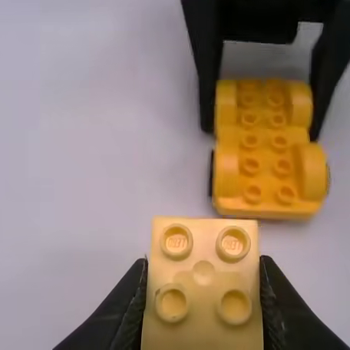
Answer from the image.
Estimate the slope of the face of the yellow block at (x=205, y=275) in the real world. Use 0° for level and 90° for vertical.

11 degrees.

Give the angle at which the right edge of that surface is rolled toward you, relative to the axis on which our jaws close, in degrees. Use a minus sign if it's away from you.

0

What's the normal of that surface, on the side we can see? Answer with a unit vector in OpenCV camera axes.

x=-0.06, y=-0.37, z=-0.93

